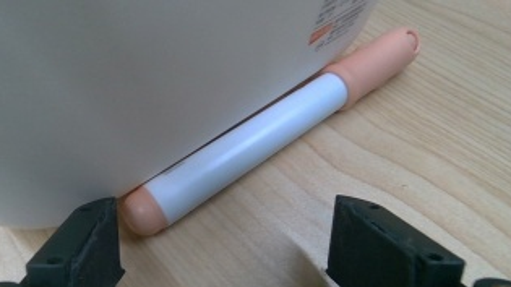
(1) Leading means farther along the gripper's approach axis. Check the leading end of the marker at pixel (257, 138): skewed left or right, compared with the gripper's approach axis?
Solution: Right
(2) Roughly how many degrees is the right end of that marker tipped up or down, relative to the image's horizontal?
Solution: 33° up
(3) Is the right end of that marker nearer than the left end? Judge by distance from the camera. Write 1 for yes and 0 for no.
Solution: 0
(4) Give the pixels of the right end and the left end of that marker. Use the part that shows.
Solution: (418, 36) and (125, 222)
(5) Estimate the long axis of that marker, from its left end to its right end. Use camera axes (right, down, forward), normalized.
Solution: [0.75, -0.48, 0.46]
